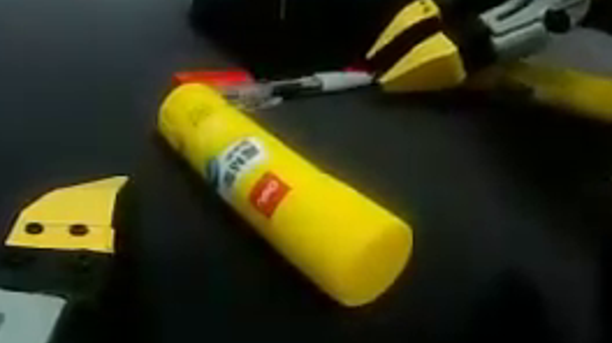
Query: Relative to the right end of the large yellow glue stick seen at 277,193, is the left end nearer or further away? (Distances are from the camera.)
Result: further away
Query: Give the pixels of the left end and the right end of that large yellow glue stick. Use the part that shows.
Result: 170,93 and 393,282
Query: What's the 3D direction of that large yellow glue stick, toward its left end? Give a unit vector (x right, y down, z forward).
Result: [-0.61, -0.46, 0.65]
